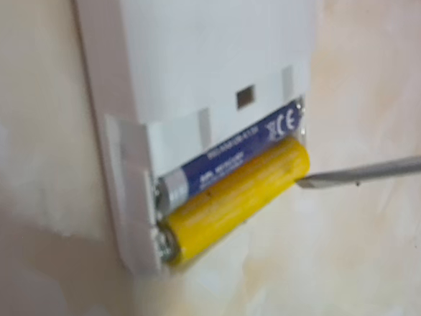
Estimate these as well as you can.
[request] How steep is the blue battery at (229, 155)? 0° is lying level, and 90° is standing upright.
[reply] 5 degrees
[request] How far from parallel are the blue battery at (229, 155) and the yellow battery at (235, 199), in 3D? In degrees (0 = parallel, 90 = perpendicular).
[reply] 2 degrees
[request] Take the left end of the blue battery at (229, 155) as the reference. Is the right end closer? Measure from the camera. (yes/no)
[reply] no
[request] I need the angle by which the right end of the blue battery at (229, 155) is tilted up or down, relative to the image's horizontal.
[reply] up by 32 degrees
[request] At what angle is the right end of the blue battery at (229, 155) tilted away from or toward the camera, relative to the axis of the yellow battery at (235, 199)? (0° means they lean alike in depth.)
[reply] away by 2 degrees
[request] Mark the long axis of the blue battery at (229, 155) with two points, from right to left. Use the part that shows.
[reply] (305, 107) and (152, 204)
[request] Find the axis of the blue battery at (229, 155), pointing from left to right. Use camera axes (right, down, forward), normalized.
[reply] (0.73, -0.42, 0.54)
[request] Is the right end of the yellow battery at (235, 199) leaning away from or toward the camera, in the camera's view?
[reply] away
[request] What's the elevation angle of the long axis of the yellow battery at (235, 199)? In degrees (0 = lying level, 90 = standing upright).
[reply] 6 degrees
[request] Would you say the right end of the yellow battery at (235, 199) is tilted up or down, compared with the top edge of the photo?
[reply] up
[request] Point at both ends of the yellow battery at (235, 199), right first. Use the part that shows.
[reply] (305, 148) and (163, 251)
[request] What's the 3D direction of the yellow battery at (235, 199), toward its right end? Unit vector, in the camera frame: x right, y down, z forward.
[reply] (0.74, -0.43, 0.52)
